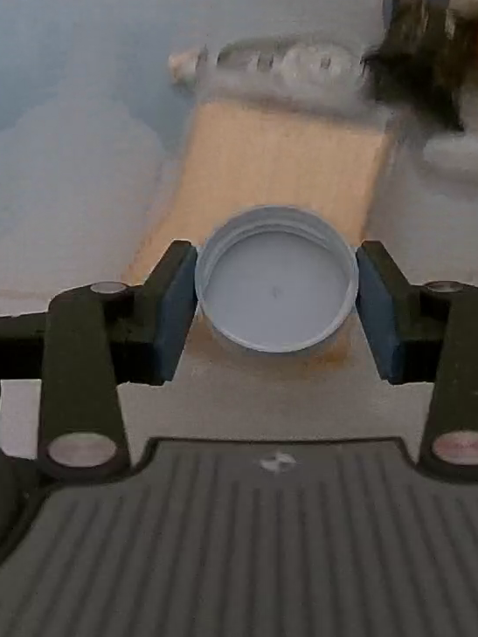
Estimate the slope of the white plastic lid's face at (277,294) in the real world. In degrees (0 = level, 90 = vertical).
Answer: 7 degrees
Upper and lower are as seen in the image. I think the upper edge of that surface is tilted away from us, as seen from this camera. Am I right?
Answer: Yes
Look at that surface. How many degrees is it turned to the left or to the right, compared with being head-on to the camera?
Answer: Left by 1 degree
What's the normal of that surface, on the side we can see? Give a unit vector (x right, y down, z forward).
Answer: x=-0.07, y=-0.31, z=-0.95
